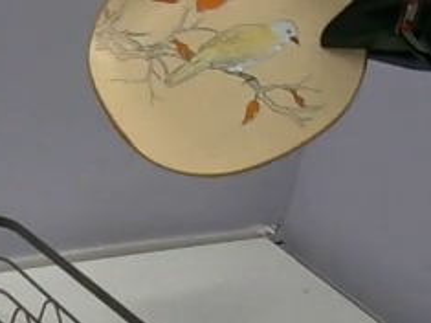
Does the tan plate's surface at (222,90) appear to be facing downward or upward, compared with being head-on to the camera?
up

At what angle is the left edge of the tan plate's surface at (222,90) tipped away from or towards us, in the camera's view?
3 degrees towards

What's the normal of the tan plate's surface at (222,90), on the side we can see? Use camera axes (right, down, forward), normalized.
x=0.04, y=-0.55, z=-0.84

